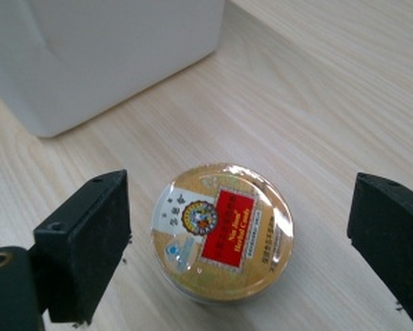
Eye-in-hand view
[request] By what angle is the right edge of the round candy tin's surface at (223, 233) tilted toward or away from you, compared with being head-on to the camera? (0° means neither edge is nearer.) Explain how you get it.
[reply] Normal (right, down, forward): (0.05, -0.52, -0.85)
Result: away by 6°
